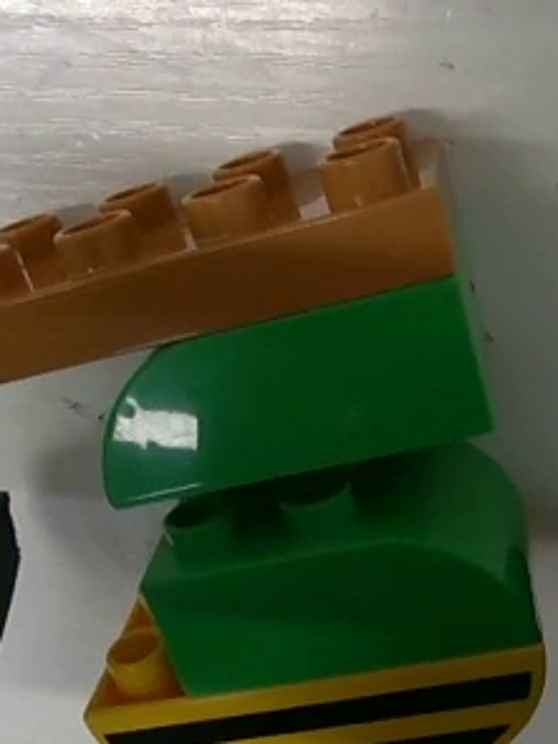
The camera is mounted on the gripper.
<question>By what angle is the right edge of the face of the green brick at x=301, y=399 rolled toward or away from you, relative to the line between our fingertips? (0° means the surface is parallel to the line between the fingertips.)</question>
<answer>Toward by 6°</answer>
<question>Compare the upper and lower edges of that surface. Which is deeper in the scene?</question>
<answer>Lower</answer>
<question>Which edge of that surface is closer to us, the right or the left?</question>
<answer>Right</answer>
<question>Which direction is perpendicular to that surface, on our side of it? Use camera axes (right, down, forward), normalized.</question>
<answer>x=-0.16, y=0.36, z=-0.92</answer>
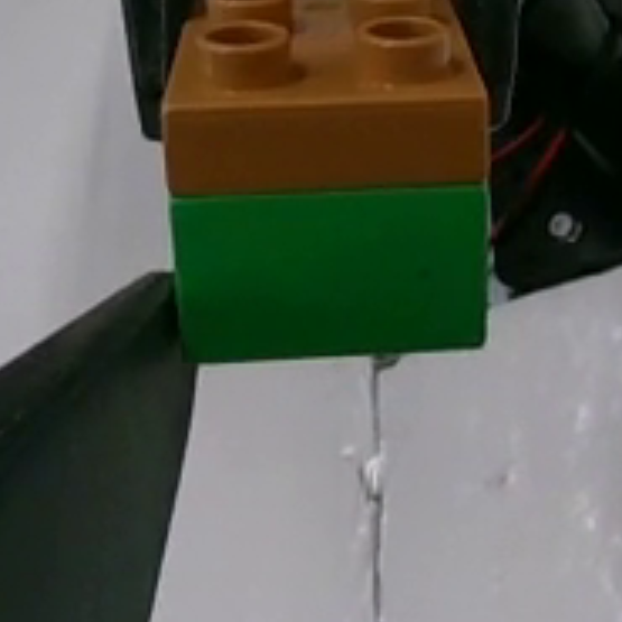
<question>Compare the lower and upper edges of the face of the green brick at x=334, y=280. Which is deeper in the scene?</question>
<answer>Lower</answer>
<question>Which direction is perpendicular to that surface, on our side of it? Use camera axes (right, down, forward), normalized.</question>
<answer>x=0.00, y=0.50, z=-0.87</answer>
